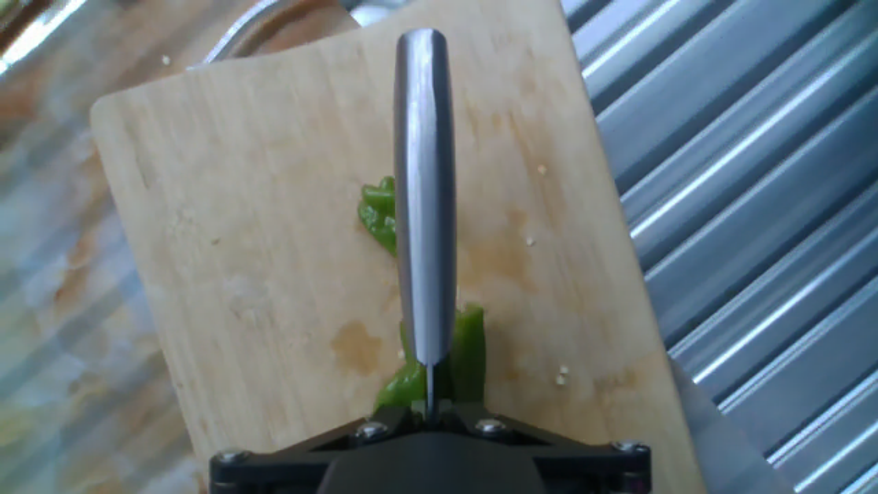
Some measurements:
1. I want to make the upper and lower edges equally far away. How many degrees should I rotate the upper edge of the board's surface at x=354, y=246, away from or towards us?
turn it 2° away from us
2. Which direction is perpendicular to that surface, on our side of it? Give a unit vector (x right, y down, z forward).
x=-0.01, y=0.04, z=-1.00
